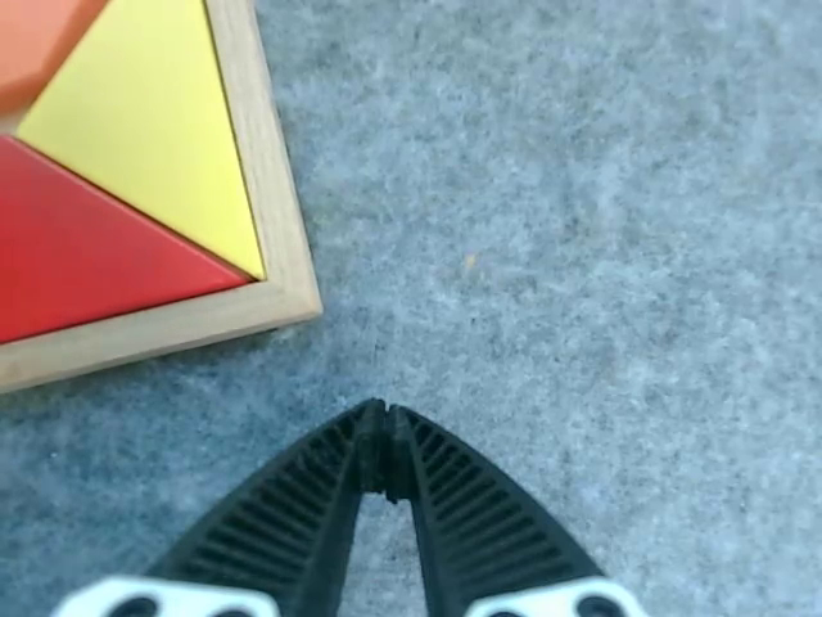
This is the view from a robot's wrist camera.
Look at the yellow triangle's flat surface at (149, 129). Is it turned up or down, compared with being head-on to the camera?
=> Up
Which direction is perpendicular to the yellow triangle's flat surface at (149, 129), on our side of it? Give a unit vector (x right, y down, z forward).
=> x=0.00, y=-0.17, z=-0.99
